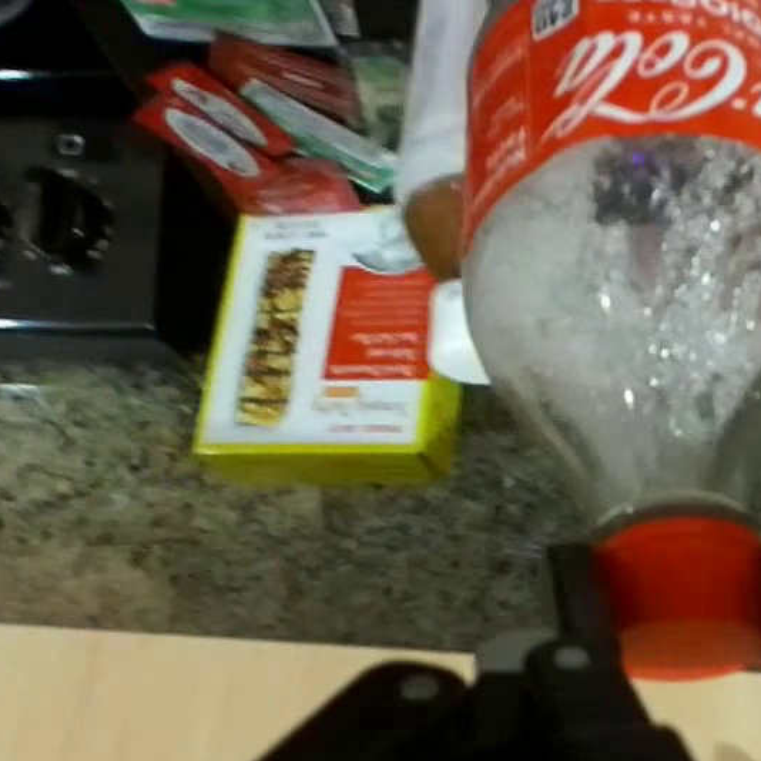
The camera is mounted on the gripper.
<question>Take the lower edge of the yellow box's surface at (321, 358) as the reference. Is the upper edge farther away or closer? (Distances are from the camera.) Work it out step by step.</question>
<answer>Normal (right, down, forward): x=-0.32, y=-0.45, z=-0.83
Result: Farther away.</answer>
